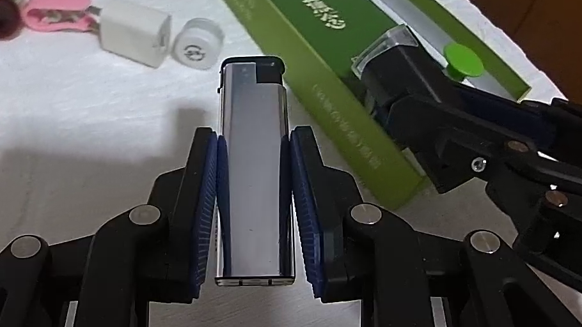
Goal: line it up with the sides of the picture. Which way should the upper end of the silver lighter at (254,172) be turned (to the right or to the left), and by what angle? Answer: turn it to the right by 1 deg
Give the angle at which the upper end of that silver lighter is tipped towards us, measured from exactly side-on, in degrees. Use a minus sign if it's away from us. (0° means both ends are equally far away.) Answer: -24
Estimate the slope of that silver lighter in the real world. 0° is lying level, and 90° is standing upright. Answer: 8 deg
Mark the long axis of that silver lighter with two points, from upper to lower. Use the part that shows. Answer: (252,56) and (255,286)
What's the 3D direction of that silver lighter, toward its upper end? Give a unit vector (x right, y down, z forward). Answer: x=-0.06, y=-0.92, z=0.39
